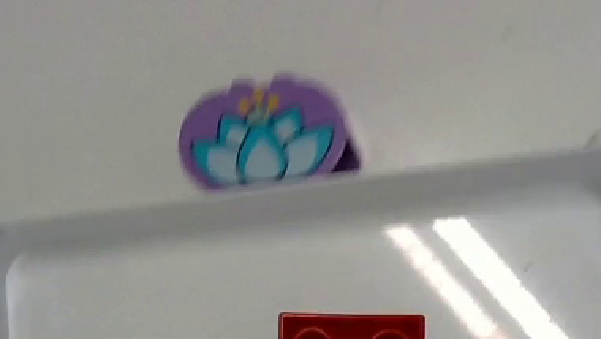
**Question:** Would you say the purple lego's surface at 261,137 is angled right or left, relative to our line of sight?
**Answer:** left

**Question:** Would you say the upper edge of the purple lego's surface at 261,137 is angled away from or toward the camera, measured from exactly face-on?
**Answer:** away from the camera

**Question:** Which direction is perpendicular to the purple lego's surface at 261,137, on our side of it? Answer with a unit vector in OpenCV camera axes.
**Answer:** [-0.26, -0.32, -0.91]

